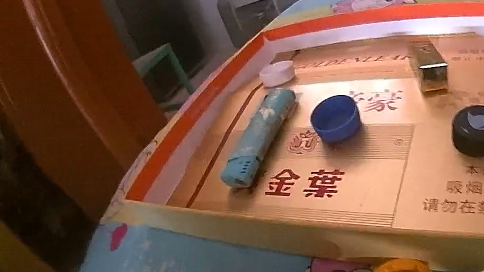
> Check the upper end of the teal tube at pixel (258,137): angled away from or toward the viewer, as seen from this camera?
away from the viewer
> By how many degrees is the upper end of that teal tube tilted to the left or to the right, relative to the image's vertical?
to the right by 28°
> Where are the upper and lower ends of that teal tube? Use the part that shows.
(286,87) and (232,188)
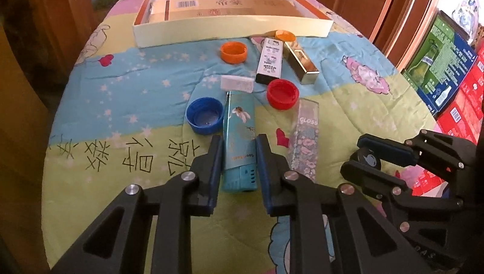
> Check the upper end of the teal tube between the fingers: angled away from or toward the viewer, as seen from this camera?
away from the viewer
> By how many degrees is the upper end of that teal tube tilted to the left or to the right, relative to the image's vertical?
0°
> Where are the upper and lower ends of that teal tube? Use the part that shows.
(239,91) and (239,192)
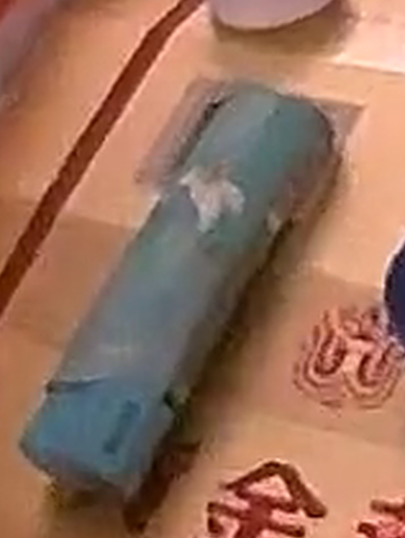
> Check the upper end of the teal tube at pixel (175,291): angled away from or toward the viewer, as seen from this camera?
away from the viewer
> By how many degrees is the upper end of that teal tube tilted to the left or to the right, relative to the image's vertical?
to the right by 30°
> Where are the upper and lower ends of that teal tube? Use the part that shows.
(294,89) and (61,494)
